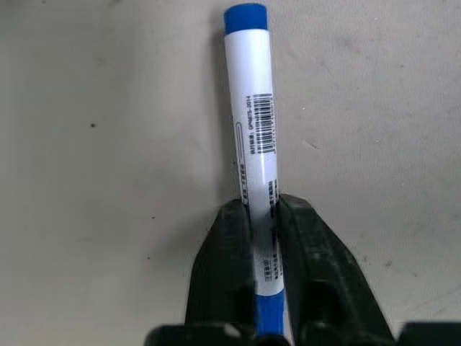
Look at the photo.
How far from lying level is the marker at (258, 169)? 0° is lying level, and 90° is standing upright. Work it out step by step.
Ends: upper (242, 4); lower (273, 334)
Axis, lower to upper (right, down, forward): (-0.11, -0.97, -0.22)
Up: (-0.05, 0.27, -0.96)
Result: 3 deg
